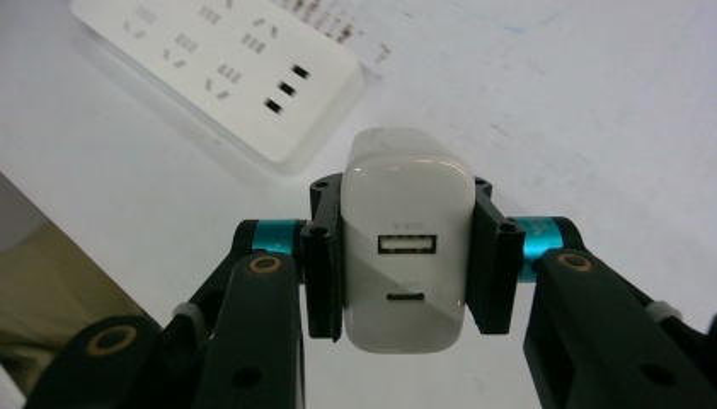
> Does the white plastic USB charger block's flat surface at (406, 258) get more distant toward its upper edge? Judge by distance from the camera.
no
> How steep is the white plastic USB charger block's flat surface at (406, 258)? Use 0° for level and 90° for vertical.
26 degrees
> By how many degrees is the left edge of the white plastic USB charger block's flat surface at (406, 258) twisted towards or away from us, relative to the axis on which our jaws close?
0 degrees
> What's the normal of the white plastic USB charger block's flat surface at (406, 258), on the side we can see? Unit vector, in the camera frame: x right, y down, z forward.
(0.00, 0.24, -0.97)
